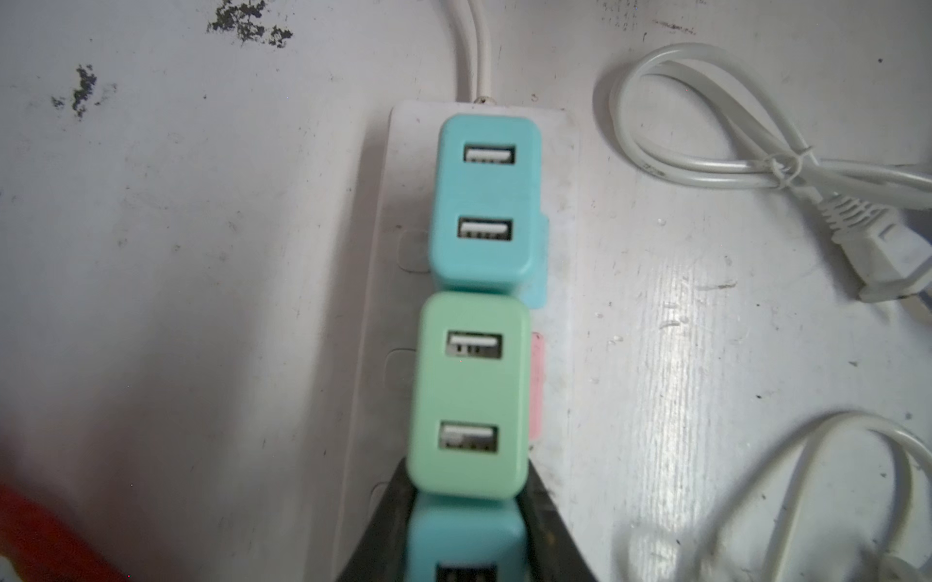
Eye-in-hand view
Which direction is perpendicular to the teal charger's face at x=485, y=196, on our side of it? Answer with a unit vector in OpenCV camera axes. [-0.02, -0.18, -0.98]
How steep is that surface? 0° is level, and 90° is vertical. 2 degrees
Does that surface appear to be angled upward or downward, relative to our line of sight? Upward
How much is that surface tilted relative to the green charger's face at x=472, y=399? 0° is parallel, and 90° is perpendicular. 3 degrees
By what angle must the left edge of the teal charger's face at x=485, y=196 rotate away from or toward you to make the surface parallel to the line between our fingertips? Turn it 2 degrees toward me
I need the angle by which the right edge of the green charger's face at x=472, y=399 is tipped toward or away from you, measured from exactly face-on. 2 degrees toward me
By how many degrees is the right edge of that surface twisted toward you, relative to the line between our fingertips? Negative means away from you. 4
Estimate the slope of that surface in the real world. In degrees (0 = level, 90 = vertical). 2 degrees
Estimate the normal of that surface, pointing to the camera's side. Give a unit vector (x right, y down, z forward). [-0.06, -0.16, -0.99]
